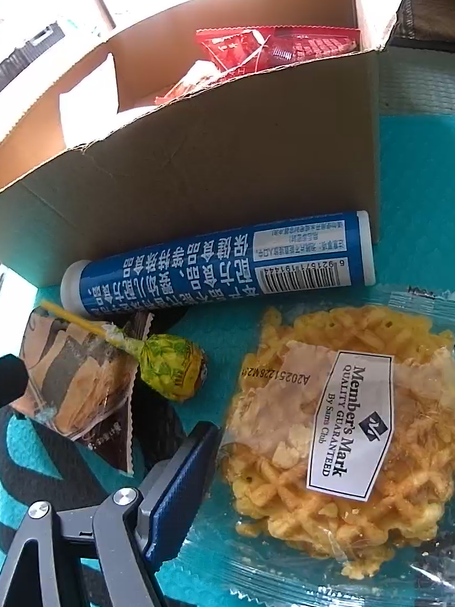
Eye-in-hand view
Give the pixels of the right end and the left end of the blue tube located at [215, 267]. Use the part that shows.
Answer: [373, 247] and [61, 300]
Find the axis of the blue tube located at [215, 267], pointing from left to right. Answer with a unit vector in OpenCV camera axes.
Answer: [0.91, -0.11, -0.40]
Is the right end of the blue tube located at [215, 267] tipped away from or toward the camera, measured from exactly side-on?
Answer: toward the camera
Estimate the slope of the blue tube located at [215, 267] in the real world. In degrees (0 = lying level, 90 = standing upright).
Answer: 1°
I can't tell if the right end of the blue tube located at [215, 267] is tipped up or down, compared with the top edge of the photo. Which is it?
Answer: up
